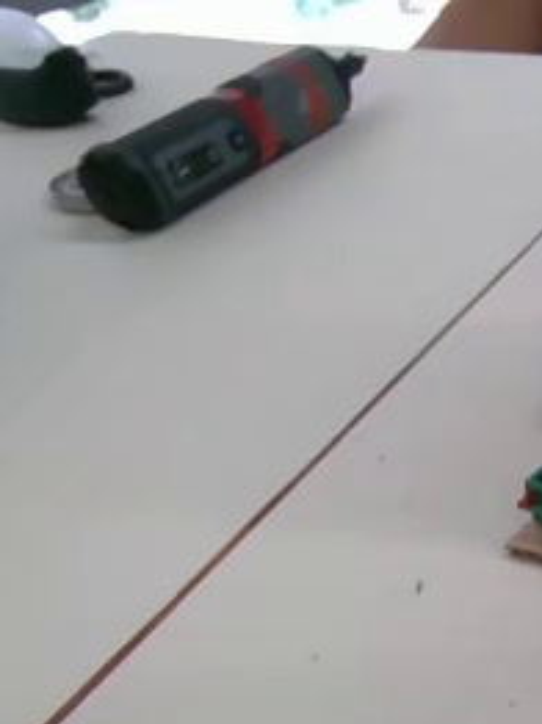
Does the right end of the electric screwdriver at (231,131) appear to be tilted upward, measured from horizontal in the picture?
yes
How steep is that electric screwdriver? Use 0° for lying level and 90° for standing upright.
1°
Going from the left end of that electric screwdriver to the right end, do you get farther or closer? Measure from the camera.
farther
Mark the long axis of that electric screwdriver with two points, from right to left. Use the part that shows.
(361,56) and (95,210)
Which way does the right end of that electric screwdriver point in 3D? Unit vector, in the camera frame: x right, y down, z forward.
x=0.54, y=-0.52, z=0.67
